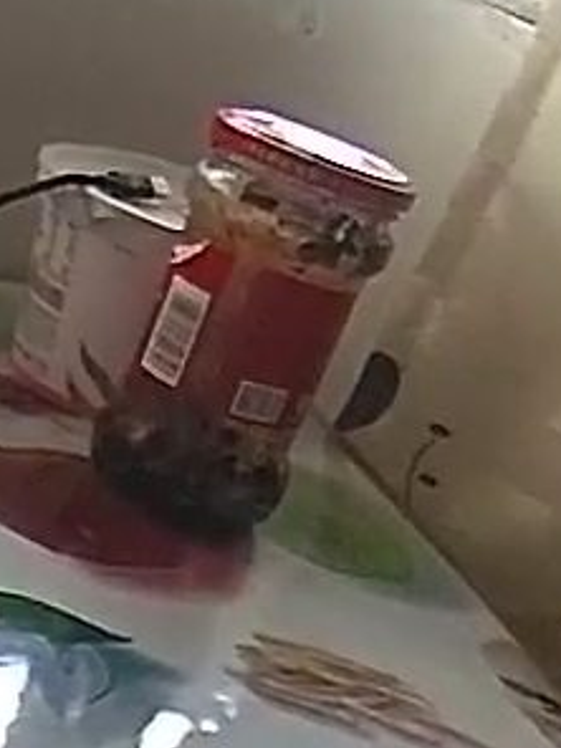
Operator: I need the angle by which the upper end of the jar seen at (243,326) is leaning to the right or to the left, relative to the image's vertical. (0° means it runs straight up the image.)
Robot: 21° right
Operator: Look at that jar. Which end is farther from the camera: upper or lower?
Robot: lower
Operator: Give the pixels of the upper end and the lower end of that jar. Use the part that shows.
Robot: (320,131) and (166,523)
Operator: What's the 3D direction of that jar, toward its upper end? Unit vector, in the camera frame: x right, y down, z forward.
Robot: [0.36, -0.89, -0.26]
